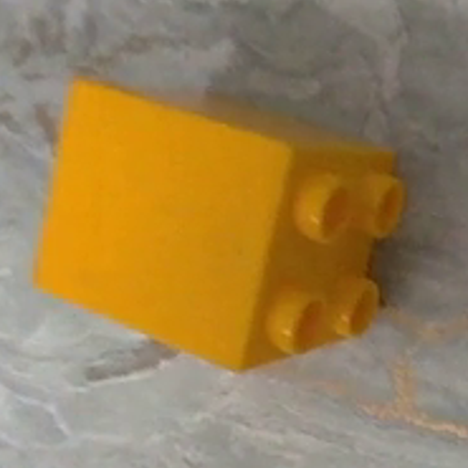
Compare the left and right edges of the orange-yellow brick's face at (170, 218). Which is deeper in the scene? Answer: The left edge.
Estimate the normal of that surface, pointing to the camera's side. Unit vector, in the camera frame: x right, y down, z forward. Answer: (-0.56, 0.04, -0.83)
